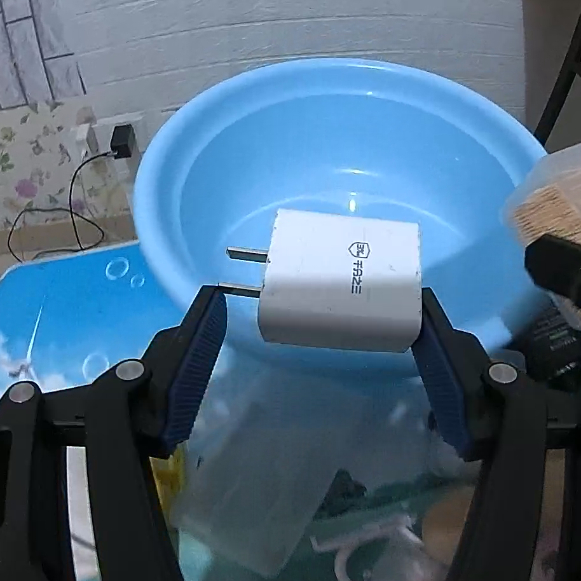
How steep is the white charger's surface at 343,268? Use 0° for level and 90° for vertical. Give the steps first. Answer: Normal (right, down, forward): [-0.02, -0.37, -0.93]
Up: [-0.04, -0.52, -0.85]
Result: 9°
